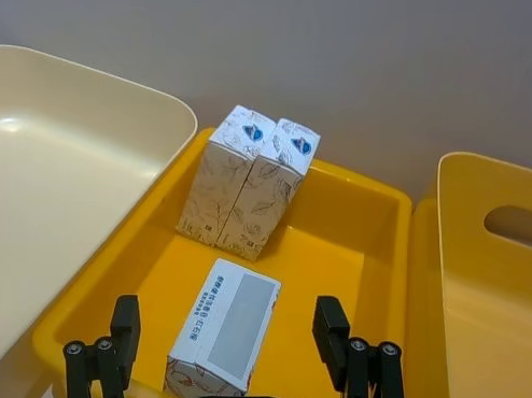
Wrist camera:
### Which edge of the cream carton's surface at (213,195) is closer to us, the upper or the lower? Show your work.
Normal (right, down, forward): (-0.25, 0.58, -0.78)
Result: the upper edge

